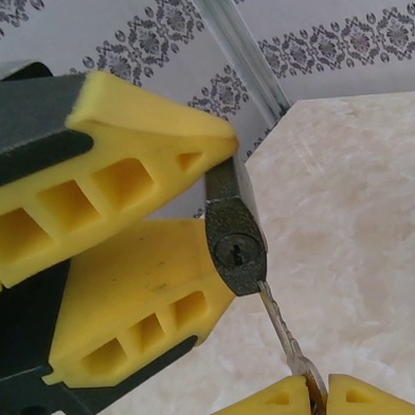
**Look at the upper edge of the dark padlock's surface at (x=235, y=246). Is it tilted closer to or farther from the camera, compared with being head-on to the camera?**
Closer.

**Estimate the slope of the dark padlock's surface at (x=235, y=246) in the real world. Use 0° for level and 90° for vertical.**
86°.

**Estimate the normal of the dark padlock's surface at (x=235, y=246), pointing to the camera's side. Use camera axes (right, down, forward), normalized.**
[-0.03, 0.51, -0.86]

